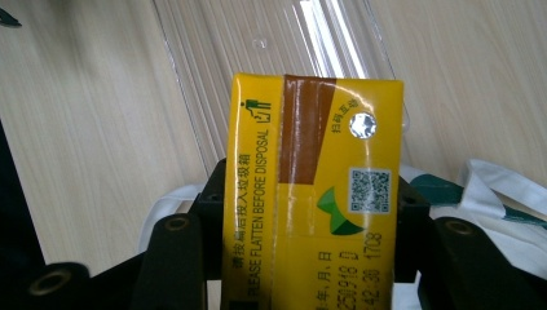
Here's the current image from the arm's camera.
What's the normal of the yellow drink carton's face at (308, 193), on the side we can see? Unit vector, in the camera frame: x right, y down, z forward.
[-0.05, 0.00, -1.00]
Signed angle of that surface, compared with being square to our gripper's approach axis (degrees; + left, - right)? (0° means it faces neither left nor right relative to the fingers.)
4
